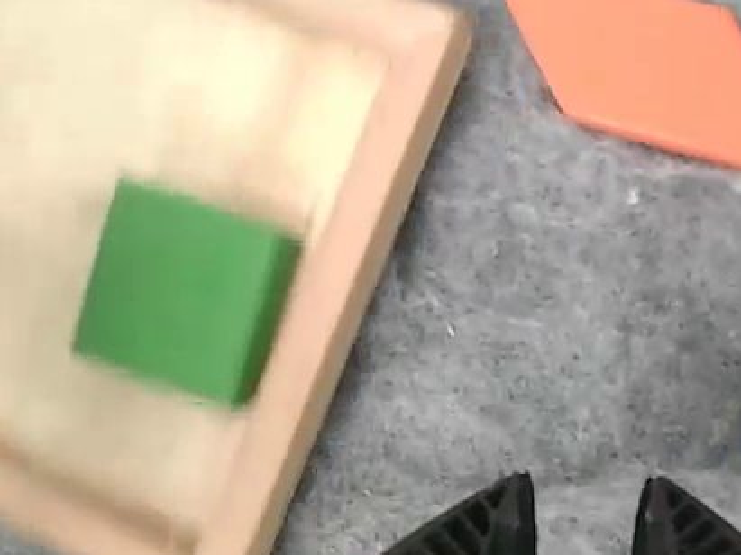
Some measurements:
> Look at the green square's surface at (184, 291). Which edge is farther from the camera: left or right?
Left.
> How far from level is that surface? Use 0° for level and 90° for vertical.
2°.
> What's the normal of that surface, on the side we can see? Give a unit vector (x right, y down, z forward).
[-0.40, -0.06, -0.92]
